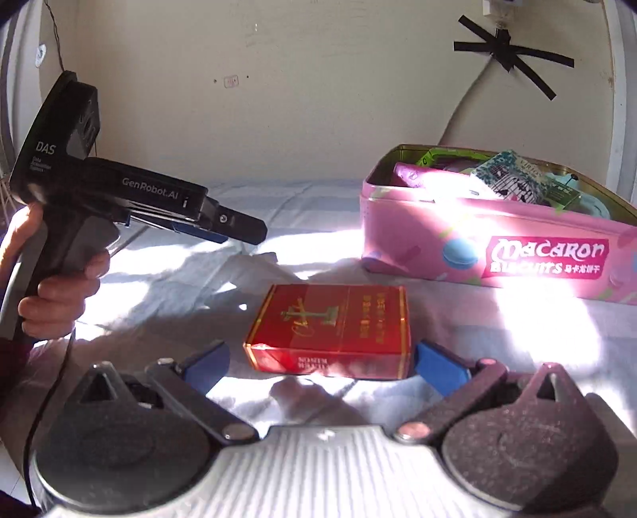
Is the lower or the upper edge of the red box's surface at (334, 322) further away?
The upper edge.

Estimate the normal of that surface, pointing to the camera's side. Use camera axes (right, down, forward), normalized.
(-0.09, -0.86, -0.51)

